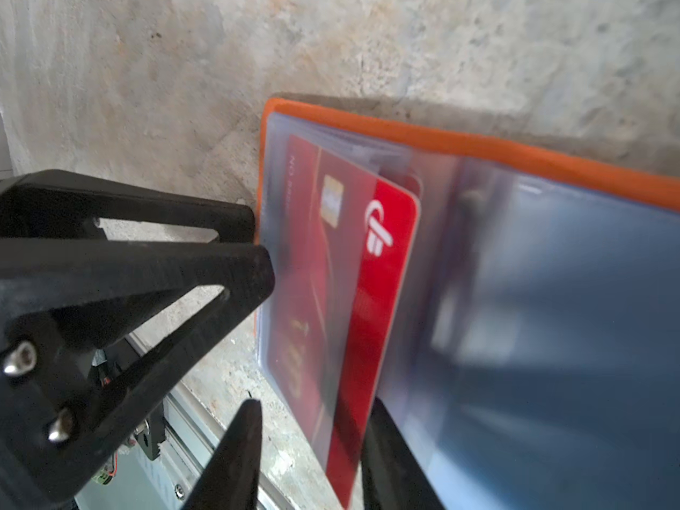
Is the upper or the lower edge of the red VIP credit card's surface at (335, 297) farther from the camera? Lower.
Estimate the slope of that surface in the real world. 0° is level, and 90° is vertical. 14°.
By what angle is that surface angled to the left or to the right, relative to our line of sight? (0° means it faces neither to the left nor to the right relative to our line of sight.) 52° left.
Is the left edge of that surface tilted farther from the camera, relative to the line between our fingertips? Yes.
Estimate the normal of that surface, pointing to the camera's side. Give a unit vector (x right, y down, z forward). (-0.76, 0.17, -0.63)
